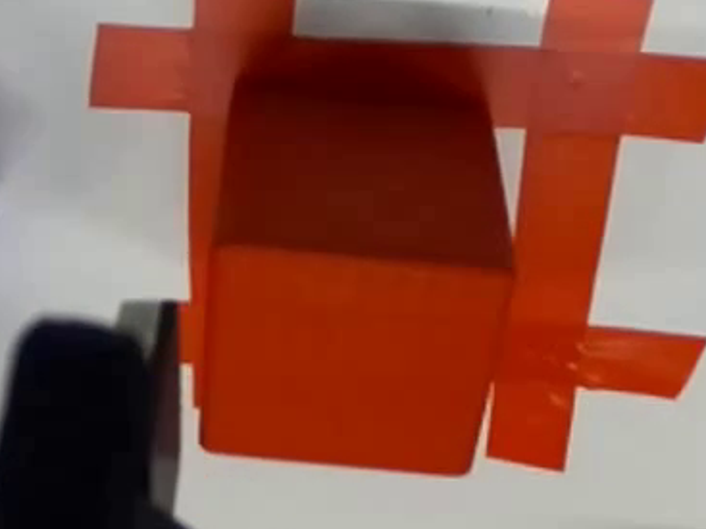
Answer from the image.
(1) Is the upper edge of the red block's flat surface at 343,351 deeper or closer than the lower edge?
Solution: Closer
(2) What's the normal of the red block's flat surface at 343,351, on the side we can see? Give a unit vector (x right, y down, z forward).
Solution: x=0.00, y=0.66, z=-0.75
